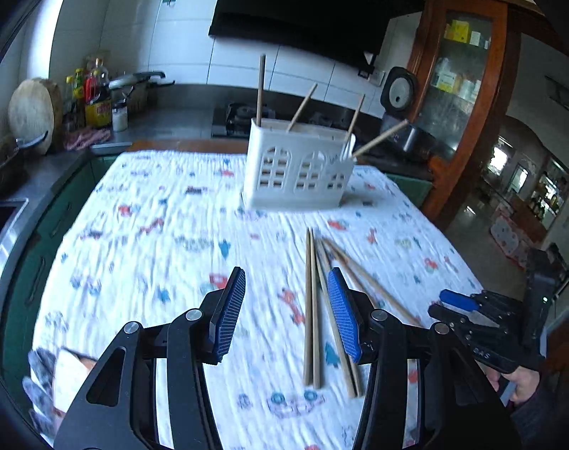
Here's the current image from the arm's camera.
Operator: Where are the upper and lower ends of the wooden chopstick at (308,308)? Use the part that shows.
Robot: (307,228) and (307,386)
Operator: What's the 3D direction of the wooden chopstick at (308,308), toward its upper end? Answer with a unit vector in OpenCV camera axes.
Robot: x=0.07, y=-0.65, z=0.75
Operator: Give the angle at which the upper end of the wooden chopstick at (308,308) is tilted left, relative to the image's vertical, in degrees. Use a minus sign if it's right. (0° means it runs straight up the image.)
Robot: 0
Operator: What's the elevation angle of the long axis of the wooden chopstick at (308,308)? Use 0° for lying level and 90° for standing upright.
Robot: 2 degrees
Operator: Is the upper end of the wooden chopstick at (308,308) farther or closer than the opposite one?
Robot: Farther
